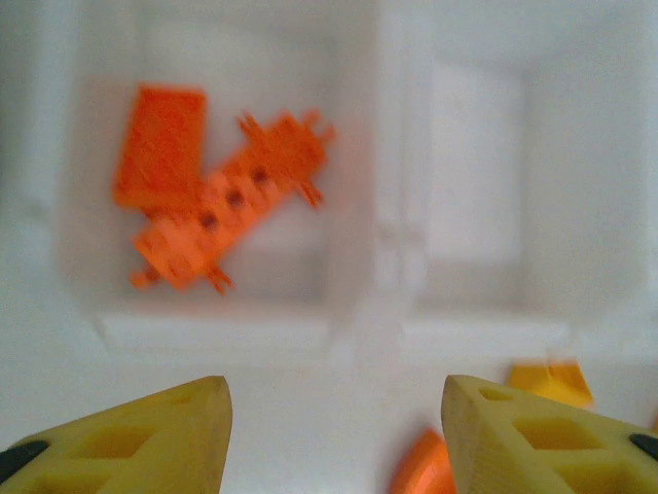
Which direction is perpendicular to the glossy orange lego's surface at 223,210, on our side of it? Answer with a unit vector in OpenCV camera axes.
[0.25, -0.01, -0.97]
